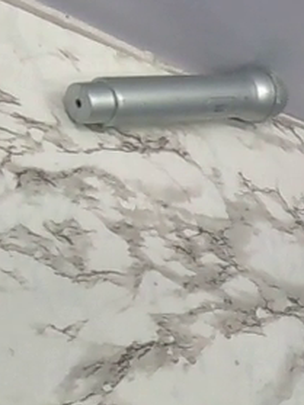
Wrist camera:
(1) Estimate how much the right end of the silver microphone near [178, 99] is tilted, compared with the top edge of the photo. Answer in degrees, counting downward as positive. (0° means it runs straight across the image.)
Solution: -4
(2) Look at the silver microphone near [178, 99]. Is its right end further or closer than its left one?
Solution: further
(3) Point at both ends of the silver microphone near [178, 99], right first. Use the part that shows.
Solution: [287, 92] and [65, 106]
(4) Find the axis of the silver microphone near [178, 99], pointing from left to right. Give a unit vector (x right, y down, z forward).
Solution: x=0.71, y=-0.19, z=0.68
